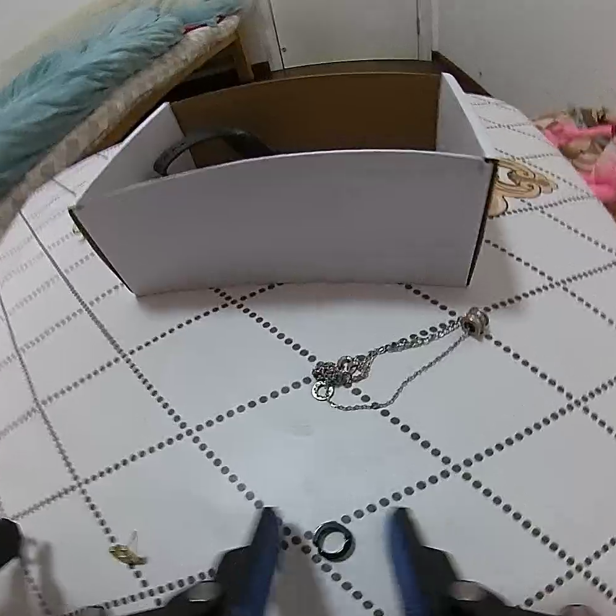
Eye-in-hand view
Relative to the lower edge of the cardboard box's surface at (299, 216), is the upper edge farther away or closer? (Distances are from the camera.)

closer

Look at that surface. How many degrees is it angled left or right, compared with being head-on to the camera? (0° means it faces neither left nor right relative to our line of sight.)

10° left

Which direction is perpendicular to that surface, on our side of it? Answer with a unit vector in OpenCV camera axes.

x=-0.11, y=0.80, z=-0.59

